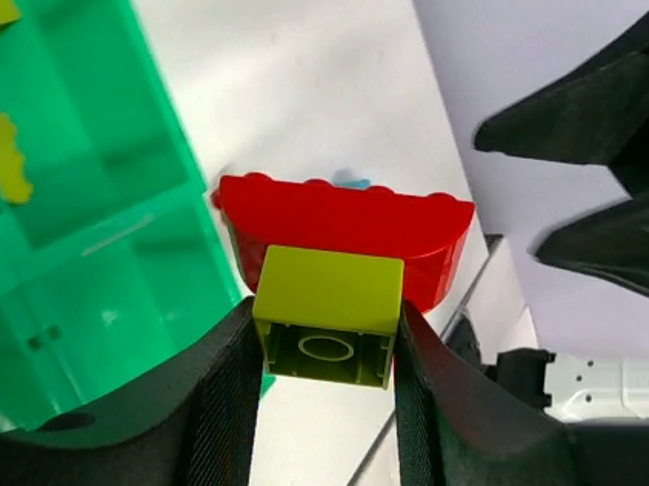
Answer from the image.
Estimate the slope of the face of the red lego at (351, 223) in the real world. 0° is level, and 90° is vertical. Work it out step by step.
Normal (right, down, forward): (-0.02, -0.49, -0.87)
Up: (0.78, -0.07, -0.62)
Result: 56 deg
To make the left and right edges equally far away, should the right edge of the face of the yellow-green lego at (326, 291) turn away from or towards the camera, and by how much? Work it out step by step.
Normal (right, down, forward): (-0.02, -0.52, -0.86)
Result: turn it away from the camera by 1 deg
